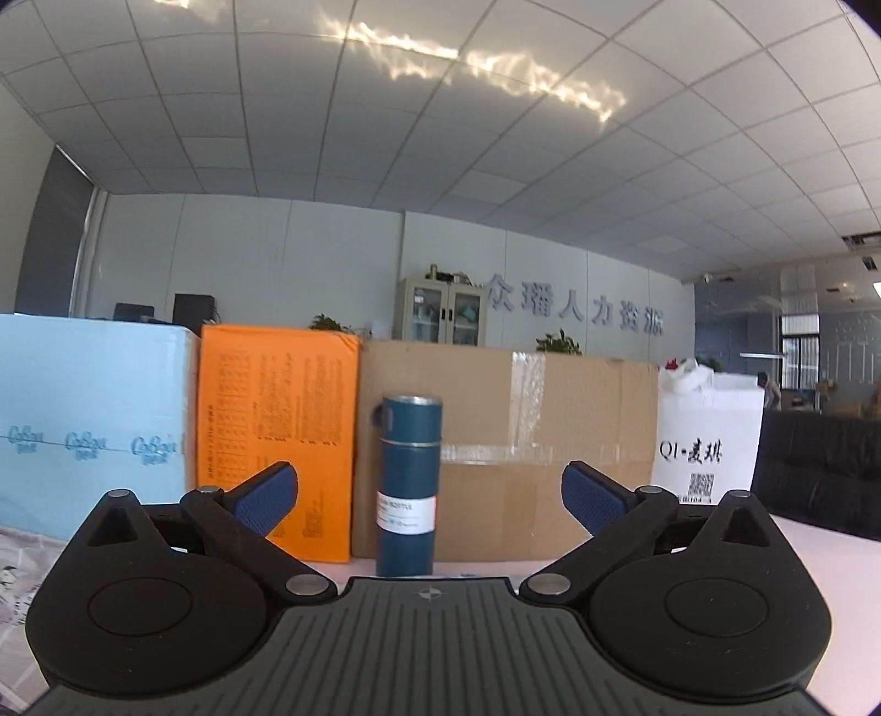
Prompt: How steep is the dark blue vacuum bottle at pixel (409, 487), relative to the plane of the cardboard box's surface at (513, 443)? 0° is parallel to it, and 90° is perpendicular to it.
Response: 2 degrees

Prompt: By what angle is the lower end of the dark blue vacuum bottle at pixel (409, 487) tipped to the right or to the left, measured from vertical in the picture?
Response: to the left by 1 degree

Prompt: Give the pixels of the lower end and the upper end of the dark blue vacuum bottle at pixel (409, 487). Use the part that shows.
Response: (407, 578) and (410, 395)

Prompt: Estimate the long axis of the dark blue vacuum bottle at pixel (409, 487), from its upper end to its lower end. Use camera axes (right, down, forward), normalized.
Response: [-0.02, 1.00, -0.01]

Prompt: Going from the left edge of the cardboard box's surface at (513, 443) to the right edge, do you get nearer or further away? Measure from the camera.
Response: further away

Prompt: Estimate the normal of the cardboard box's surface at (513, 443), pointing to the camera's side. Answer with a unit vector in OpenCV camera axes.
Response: [0.12, -0.04, -0.99]

